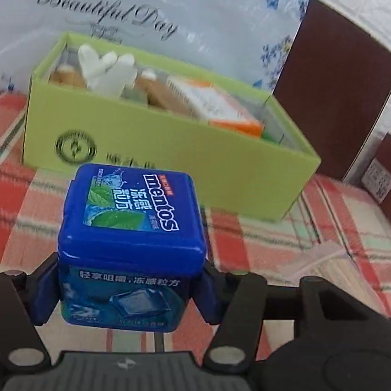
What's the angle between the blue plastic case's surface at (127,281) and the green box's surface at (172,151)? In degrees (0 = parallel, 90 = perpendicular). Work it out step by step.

Normal (right, down, forward): x=0.17, y=0.49, z=-0.86
Other normal: x=0.13, y=0.66, z=-0.74
Result: 13 deg

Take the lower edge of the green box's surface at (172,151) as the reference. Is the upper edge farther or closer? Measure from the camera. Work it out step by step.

Normal (right, down, forward): x=0.13, y=0.66, z=-0.74
Result: closer

